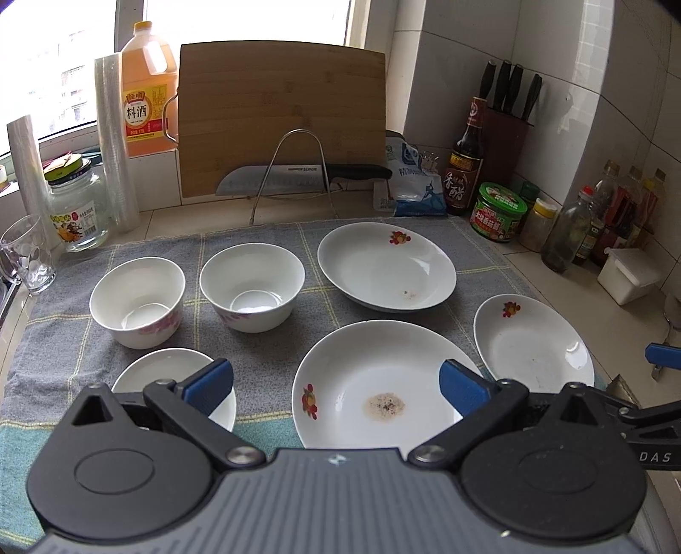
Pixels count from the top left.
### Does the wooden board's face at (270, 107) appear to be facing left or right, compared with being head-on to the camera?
Right.

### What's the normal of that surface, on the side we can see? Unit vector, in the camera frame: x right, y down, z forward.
[0.41, 0.34, -0.85]

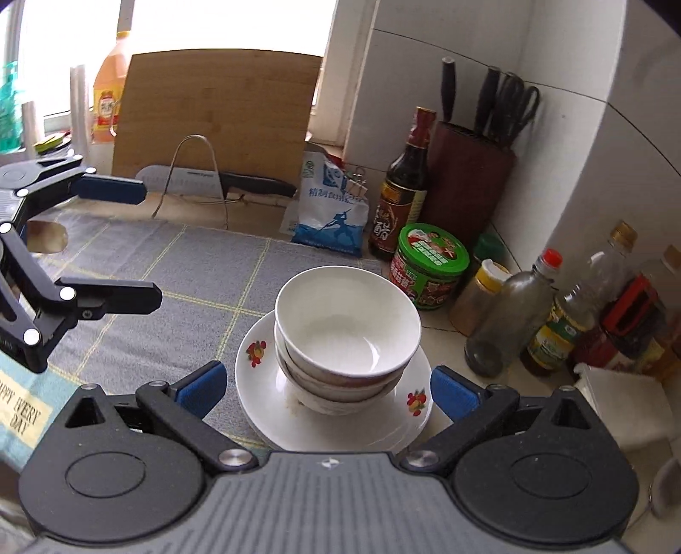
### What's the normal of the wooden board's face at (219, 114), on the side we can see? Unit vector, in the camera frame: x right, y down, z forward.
[0.08, 0.34, -0.94]

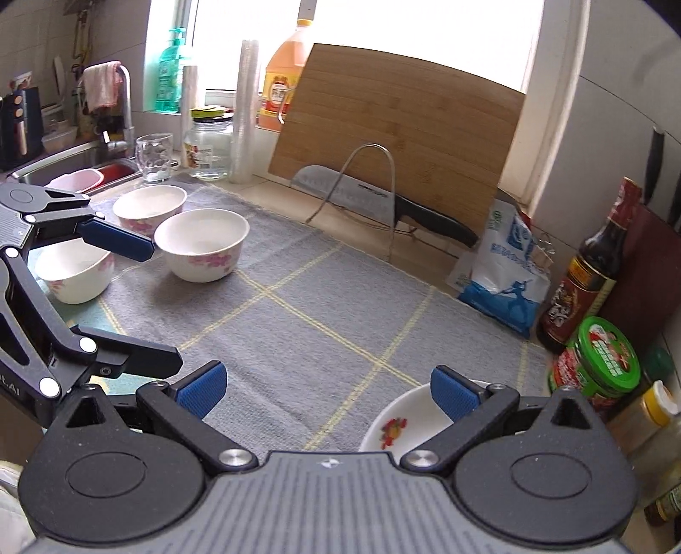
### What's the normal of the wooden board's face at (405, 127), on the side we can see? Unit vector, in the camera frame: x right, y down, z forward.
[-0.38, 0.17, -0.91]

